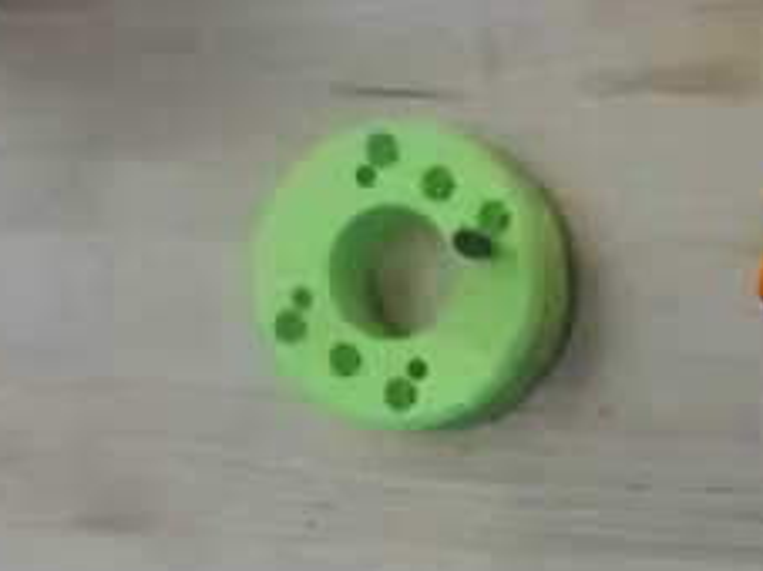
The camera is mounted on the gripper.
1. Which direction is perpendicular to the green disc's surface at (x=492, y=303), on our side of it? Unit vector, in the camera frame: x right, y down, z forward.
(-0.54, -0.15, -0.83)
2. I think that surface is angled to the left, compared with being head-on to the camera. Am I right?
Yes.
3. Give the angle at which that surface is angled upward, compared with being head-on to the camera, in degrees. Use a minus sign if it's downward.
10
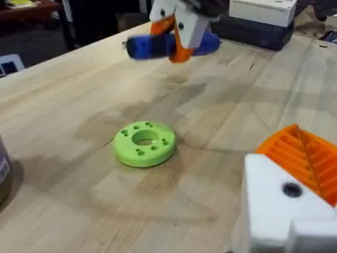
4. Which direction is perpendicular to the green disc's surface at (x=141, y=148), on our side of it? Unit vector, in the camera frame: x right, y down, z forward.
(-0.05, -0.79, -0.61)
